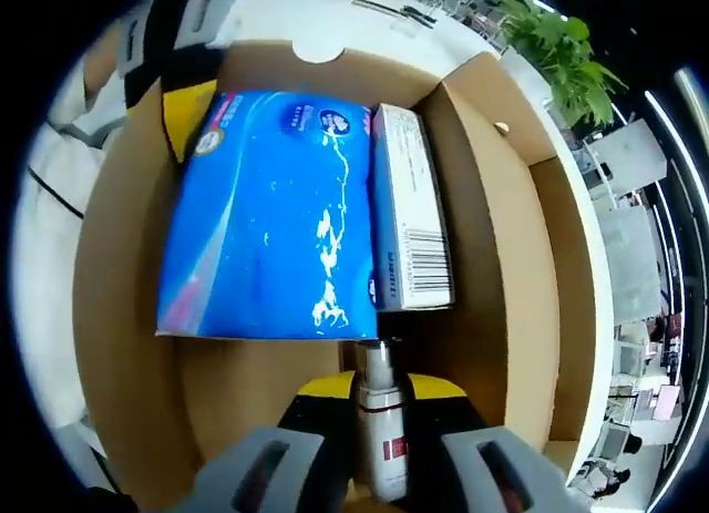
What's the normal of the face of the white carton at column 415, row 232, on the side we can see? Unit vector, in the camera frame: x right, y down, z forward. [0.24, -0.26, -0.94]
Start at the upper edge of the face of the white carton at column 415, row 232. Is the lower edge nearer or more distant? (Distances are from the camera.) nearer
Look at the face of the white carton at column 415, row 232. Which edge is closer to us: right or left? left
